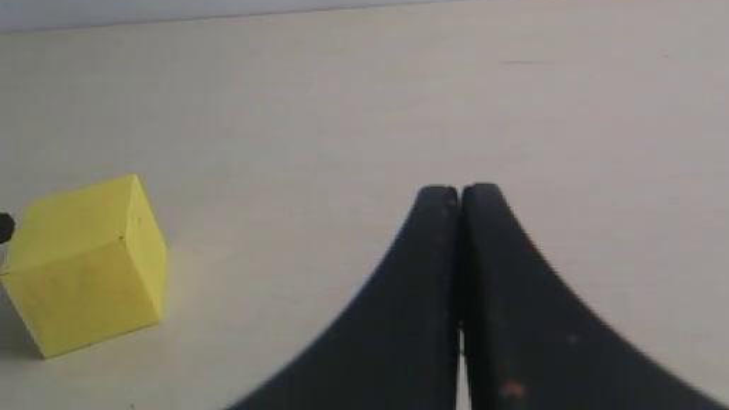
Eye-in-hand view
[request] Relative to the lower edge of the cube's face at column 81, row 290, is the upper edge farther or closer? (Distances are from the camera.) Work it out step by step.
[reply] Normal (right, down, forward): [0.16, 0.52, -0.84]
Result: closer
